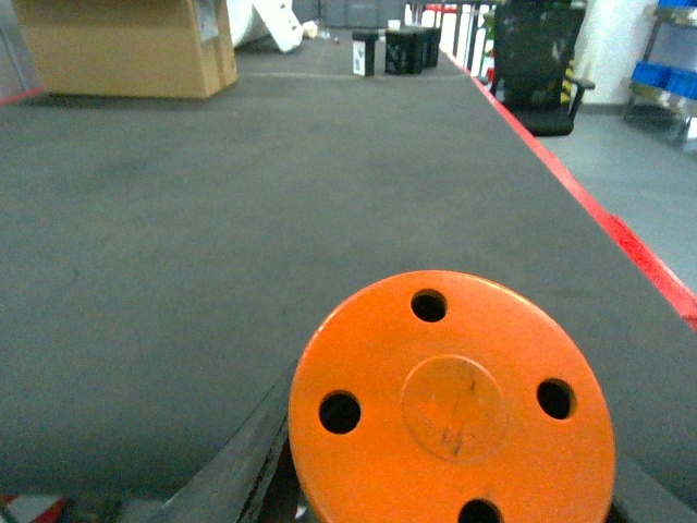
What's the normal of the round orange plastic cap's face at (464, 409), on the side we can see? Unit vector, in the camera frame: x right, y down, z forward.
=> [-0.02, -0.31, -0.95]
